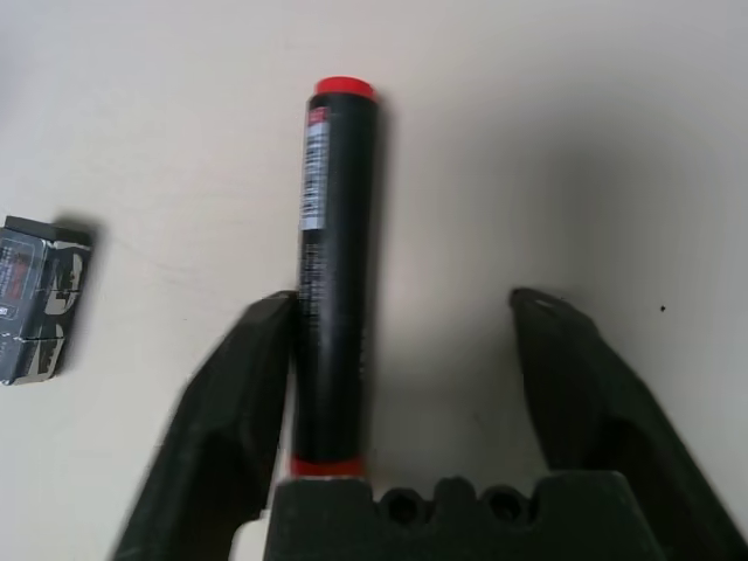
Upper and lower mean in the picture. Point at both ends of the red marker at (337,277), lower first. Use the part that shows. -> (329,478) and (347,77)
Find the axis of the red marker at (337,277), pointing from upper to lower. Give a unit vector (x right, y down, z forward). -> x=-0.04, y=1.00, z=-0.03
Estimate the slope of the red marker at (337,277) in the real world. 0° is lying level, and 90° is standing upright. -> 0°
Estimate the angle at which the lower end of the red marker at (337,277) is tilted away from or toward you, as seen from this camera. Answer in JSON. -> {"direction": "toward", "degrees": 2}
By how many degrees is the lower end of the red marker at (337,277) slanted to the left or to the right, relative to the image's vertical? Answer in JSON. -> {"direction": "left", "degrees": 3}
